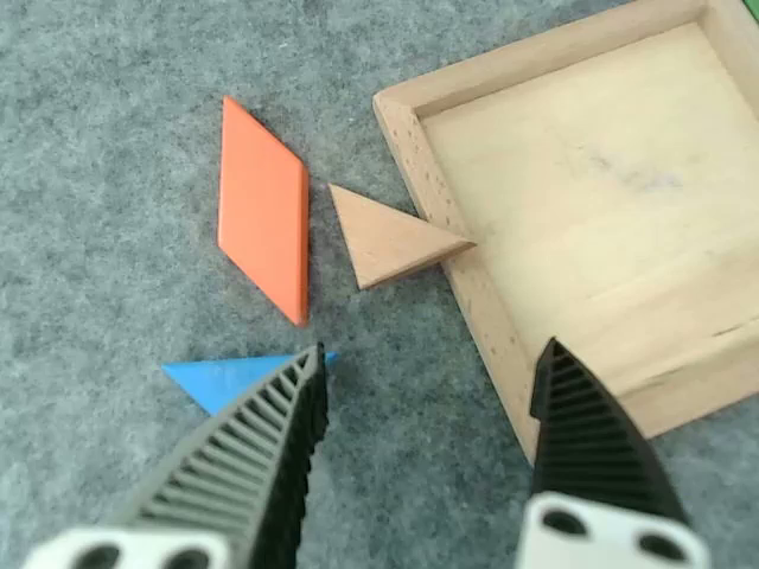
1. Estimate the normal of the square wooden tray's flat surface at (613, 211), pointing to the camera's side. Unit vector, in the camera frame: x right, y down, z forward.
(0.02, -0.21, -0.98)
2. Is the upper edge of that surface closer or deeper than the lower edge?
deeper
